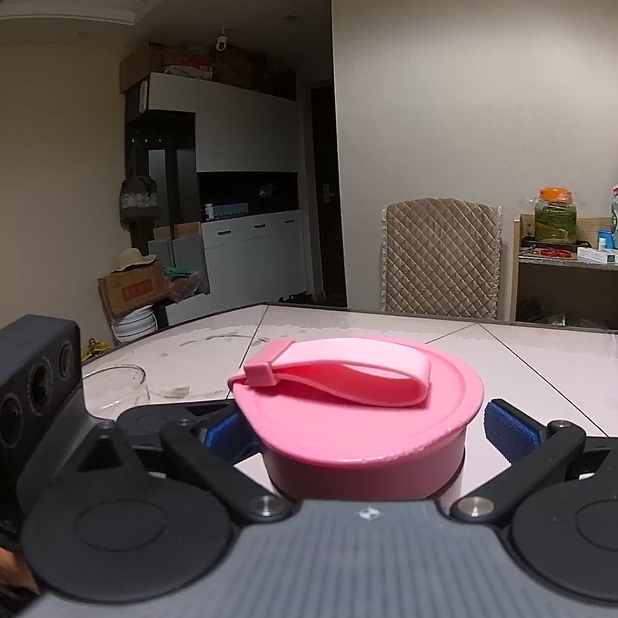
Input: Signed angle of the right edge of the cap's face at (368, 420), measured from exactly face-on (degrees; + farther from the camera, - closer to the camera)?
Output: -3
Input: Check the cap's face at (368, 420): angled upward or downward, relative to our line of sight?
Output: up
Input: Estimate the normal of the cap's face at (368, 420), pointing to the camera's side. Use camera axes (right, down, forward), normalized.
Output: (-0.09, -0.94, -0.33)
